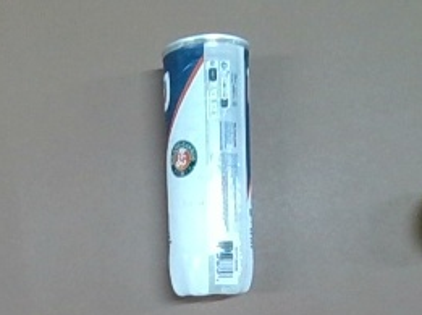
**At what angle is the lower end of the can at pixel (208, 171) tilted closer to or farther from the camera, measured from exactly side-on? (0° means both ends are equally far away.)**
8 degrees closer.

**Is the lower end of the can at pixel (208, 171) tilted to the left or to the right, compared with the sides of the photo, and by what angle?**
1 degree right.

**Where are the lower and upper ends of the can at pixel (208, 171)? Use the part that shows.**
(211, 294) and (205, 34)

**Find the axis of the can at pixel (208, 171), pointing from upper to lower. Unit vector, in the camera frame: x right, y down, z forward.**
x=0.04, y=0.99, z=-0.16

